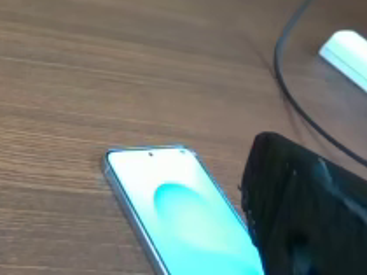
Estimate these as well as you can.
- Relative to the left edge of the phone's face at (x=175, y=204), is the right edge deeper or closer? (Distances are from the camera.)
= deeper
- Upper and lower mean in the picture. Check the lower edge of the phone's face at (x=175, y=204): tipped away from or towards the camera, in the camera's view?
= towards the camera
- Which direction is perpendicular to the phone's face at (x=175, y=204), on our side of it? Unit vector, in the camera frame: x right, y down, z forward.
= [0.46, -0.65, -0.61]
